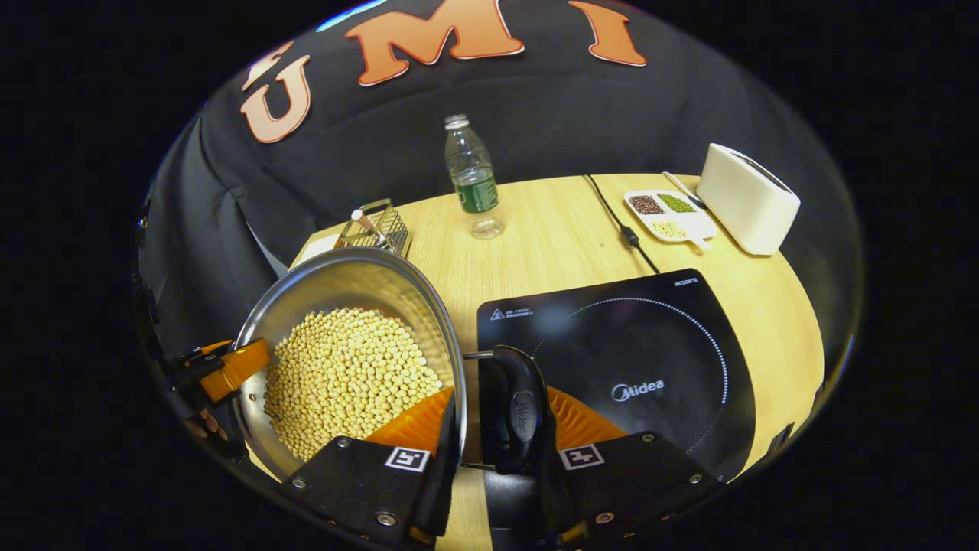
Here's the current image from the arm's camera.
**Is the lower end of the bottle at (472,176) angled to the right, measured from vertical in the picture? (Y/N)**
Y

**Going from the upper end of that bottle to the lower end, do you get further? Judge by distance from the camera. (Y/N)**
Y

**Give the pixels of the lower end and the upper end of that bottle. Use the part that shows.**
(489,238) and (454,114)

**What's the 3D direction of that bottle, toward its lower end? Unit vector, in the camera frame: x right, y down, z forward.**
[0.20, 0.73, 0.65]

